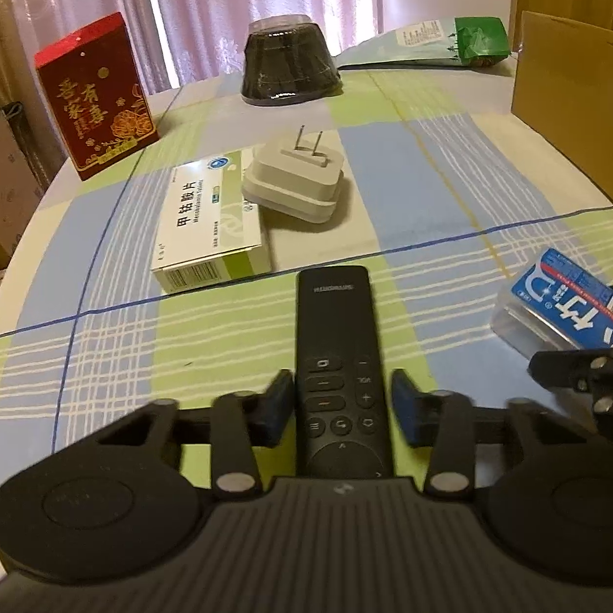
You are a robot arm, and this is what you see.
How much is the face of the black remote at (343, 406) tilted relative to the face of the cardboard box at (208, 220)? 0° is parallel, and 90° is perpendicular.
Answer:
3°
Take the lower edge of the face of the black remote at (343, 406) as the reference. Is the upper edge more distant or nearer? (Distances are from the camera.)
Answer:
more distant
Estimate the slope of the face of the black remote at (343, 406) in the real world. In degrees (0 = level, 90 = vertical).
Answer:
3°
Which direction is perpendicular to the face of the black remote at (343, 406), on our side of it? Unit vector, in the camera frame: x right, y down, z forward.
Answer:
[-0.10, -0.60, -0.79]
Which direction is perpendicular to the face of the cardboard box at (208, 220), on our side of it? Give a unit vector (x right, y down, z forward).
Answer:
[-0.13, -0.57, -0.81]
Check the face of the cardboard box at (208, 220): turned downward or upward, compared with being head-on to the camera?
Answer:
upward
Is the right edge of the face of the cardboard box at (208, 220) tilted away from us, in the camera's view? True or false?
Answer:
false
